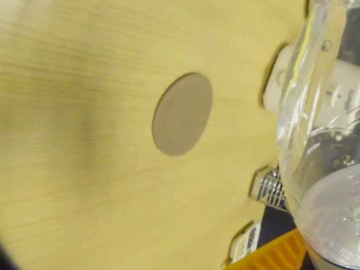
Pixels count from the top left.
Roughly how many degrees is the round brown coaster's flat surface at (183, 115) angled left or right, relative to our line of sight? 48 degrees right
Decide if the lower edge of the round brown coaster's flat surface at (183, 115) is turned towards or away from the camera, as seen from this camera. Away from the camera
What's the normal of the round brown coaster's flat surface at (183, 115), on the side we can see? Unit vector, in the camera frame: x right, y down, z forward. (0.72, 0.26, -0.64)
